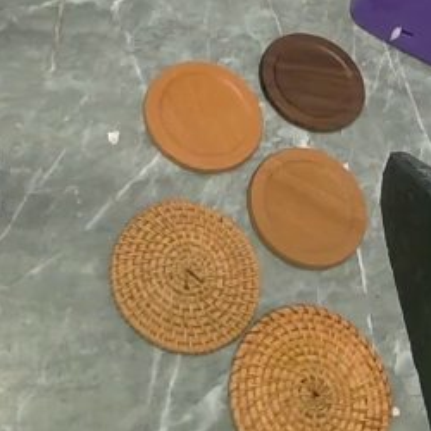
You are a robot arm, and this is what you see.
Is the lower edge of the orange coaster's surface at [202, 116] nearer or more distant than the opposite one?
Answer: Nearer.
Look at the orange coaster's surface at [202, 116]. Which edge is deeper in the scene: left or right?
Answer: The right edge.
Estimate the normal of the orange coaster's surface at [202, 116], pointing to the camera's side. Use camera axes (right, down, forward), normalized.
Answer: [0.27, -0.34, -0.90]
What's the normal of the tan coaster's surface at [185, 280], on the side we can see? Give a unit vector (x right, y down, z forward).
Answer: [0.28, -0.34, -0.90]
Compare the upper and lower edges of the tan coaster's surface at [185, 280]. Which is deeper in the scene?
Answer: The upper edge.
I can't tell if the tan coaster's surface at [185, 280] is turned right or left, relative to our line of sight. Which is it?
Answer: Right.
